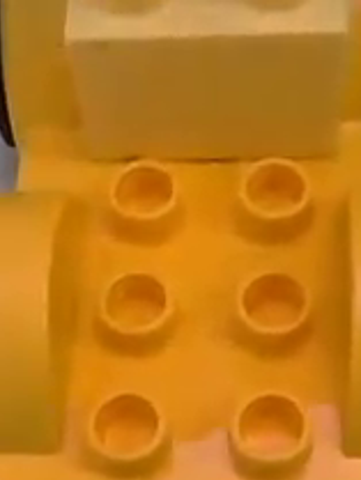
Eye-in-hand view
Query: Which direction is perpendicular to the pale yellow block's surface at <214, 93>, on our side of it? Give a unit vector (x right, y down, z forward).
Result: x=-0.07, y=0.70, z=-0.71
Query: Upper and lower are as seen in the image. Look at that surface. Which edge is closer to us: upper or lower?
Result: the upper edge
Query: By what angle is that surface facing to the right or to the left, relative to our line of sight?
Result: to the left by 3 deg
